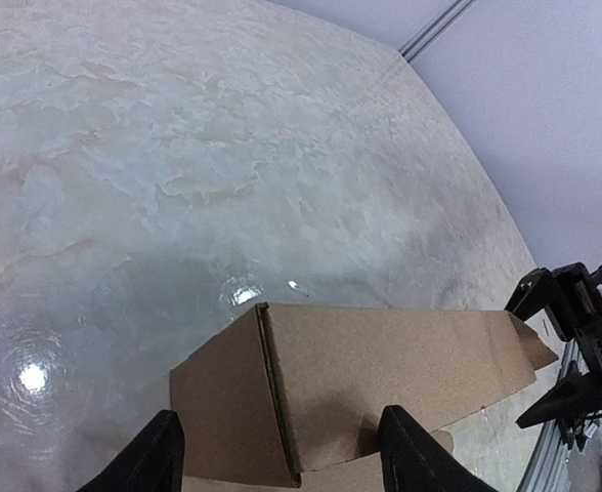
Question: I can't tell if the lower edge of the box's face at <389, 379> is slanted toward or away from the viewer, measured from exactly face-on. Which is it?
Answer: Toward.

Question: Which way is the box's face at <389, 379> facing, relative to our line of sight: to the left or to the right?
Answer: Right.

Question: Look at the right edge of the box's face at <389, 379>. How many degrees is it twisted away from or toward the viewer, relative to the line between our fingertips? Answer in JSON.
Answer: {"direction": "away", "degrees": 31}

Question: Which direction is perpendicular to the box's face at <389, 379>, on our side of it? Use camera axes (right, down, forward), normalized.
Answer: x=0.55, y=-0.54, z=-0.64

